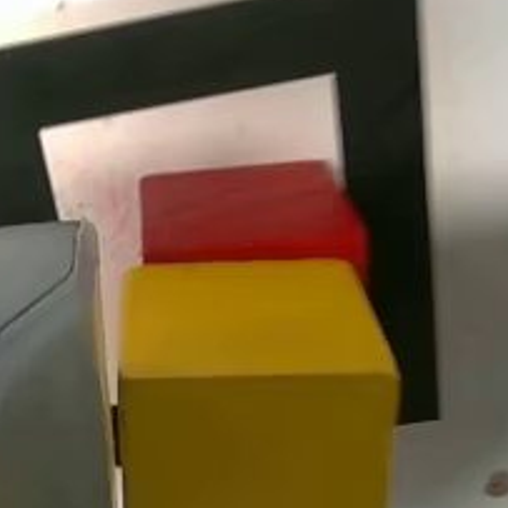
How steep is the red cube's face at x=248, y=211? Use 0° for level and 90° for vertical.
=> 89 degrees
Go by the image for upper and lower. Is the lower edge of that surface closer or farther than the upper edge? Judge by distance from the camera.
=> closer
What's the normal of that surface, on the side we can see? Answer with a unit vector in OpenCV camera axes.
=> [-0.04, -0.92, -0.39]
